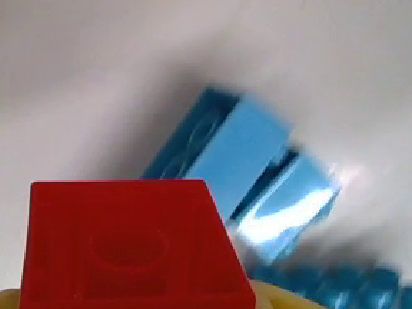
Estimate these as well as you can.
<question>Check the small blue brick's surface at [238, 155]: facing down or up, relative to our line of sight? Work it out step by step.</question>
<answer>Normal (right, down, forward): [0.31, 0.21, -0.93]
Result: Down</answer>
